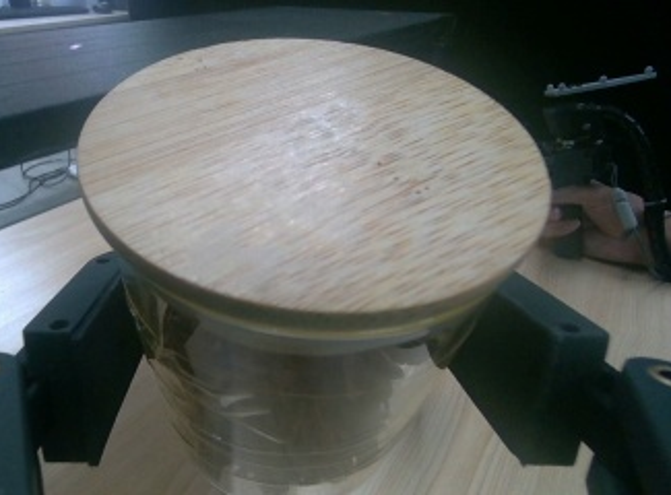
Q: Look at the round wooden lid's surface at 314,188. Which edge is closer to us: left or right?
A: left
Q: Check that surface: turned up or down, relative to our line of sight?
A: up
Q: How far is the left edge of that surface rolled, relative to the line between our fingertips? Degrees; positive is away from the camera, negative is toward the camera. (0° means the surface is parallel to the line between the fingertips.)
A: -1
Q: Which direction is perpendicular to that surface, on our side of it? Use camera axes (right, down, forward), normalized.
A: (0.16, -0.67, -0.72)
